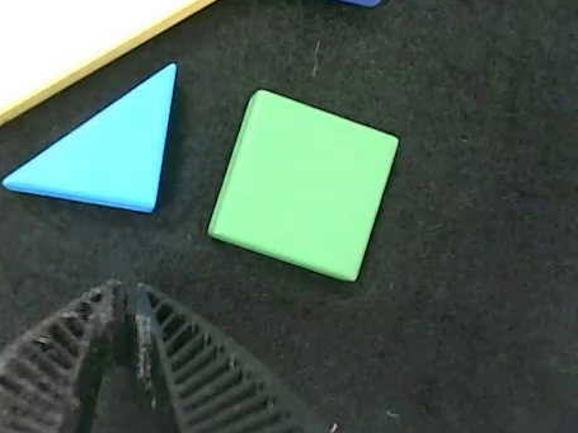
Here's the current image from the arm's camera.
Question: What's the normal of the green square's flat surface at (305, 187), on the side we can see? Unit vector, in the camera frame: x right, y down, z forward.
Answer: x=0.28, y=-0.08, z=-0.96

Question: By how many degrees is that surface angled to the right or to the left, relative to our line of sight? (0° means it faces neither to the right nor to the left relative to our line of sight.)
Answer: to the right by 18 degrees

